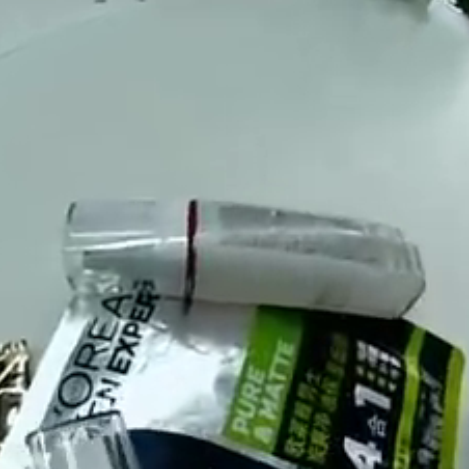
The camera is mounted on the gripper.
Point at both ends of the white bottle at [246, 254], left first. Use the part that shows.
[65, 244] and [424, 287]
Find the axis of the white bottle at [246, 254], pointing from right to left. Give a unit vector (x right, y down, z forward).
x=-0.99, y=-0.09, z=-0.10
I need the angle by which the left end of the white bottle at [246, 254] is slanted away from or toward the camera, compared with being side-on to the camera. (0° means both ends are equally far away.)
9° toward
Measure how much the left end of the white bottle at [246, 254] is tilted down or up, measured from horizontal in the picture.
7° up
